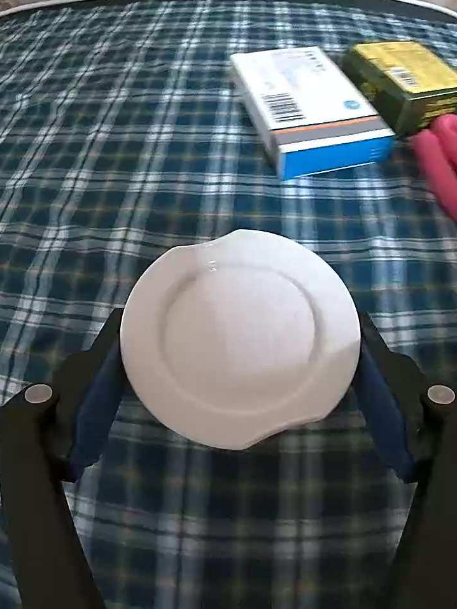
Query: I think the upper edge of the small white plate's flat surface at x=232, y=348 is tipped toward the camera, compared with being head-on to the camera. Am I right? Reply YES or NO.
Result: NO
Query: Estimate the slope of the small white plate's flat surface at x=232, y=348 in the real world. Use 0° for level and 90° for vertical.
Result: 3 deg
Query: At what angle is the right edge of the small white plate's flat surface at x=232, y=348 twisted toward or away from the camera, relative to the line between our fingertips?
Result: 0 deg
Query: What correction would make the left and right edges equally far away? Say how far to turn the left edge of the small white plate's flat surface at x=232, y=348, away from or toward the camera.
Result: 0 deg
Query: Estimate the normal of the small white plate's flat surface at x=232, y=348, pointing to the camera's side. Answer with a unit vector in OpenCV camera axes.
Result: (-0.01, -0.38, -0.92)
